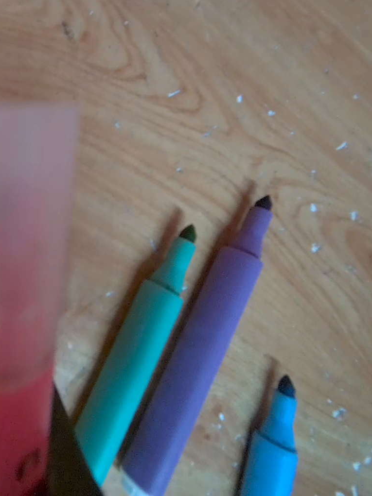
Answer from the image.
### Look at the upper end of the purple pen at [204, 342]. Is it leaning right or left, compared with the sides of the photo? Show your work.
Ends: upper [272, 197]; lower [132, 495]
Result: Right.

